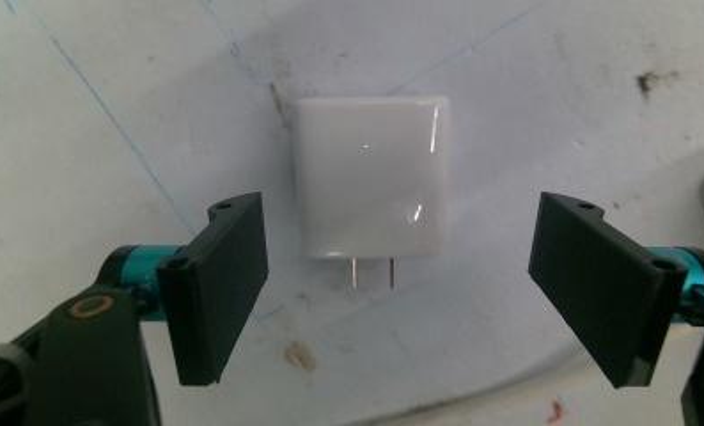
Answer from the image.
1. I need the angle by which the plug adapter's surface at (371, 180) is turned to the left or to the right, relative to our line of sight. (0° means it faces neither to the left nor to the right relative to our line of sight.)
Left by 1 degree
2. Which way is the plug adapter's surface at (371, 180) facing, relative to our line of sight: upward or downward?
Down
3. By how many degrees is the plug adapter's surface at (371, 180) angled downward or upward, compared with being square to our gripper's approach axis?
Up by 3 degrees
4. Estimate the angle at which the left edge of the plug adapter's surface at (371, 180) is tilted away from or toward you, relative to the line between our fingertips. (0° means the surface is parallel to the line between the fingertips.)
Away by 2 degrees
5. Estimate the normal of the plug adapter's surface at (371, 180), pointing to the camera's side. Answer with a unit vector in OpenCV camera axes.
(-0.07, 0.24, -0.97)
